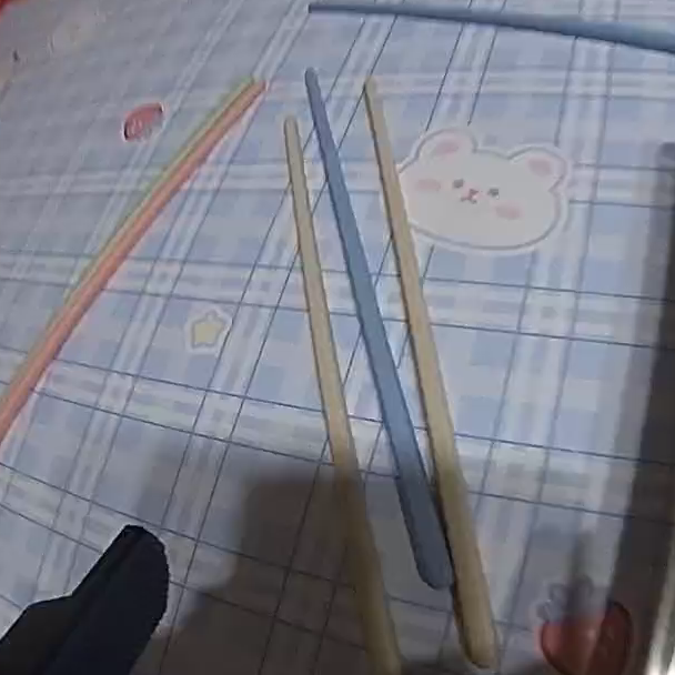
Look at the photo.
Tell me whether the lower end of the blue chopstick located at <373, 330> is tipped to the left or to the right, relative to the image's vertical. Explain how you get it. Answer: Ends: lower <442, 590>; upper <309, 70>
Result: right
